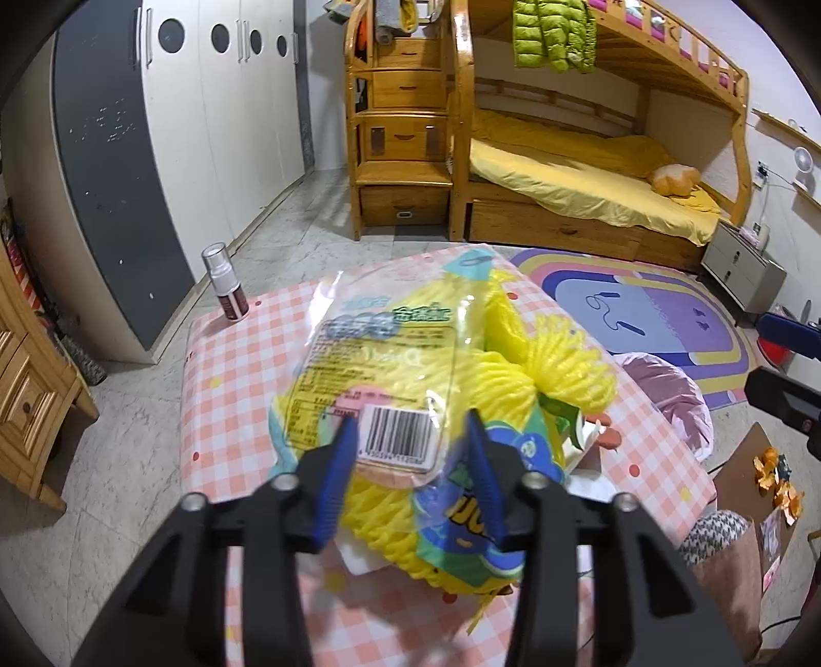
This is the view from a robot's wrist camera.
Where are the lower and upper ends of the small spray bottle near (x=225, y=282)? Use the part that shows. (x=240, y=319) and (x=211, y=245)
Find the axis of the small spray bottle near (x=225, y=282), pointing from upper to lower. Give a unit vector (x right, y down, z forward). [0.11, 0.80, 0.58]
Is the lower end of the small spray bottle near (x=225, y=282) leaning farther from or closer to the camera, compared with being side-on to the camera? farther
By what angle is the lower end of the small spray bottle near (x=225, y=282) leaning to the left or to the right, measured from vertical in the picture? 22 degrees right
